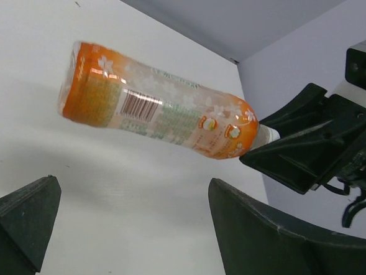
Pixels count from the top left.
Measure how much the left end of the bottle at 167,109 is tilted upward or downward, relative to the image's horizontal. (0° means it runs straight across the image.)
19° up
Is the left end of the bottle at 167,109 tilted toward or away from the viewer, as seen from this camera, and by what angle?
25° toward
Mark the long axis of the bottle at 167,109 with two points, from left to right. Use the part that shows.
64,73 and 273,145
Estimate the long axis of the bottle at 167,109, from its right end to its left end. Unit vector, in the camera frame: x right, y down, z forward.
x=-0.85, y=-0.27, z=-0.45
